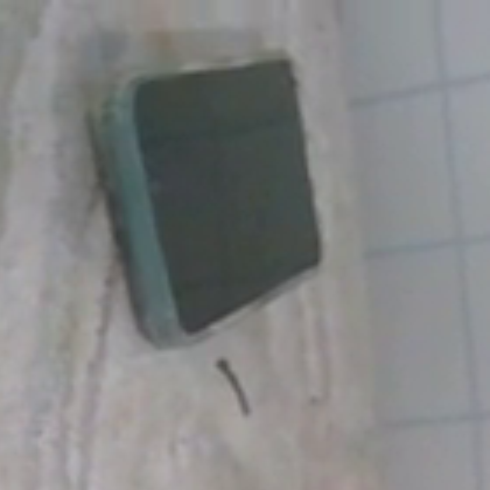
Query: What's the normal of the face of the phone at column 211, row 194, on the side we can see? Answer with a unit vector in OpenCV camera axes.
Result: [0.91, -0.16, -0.37]
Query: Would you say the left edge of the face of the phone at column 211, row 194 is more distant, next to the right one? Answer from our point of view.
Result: No.
